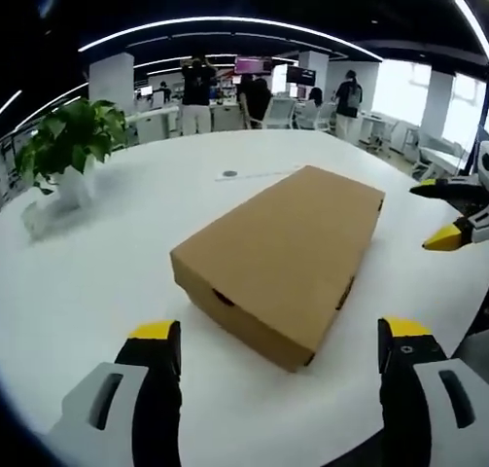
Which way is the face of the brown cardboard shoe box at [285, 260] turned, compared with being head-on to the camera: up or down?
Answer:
Up
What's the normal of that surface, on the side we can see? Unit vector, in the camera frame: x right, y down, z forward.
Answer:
[-0.03, -0.76, -0.65]
